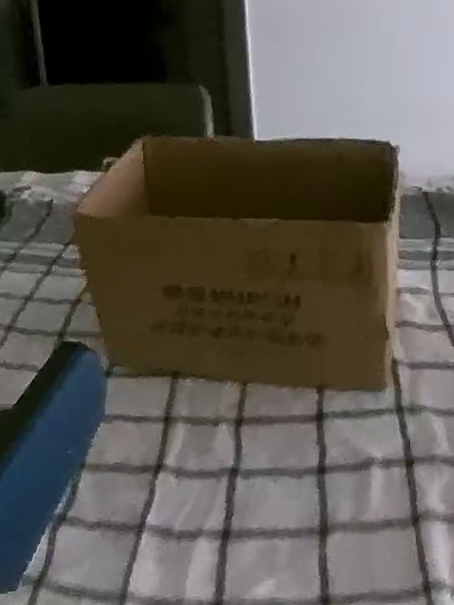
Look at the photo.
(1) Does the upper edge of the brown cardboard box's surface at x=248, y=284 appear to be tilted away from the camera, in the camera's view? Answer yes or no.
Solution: no
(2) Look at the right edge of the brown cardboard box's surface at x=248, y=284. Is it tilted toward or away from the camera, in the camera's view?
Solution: toward the camera
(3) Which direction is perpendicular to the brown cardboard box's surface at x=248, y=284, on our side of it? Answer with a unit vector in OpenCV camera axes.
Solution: (-0.26, 0.61, -0.75)
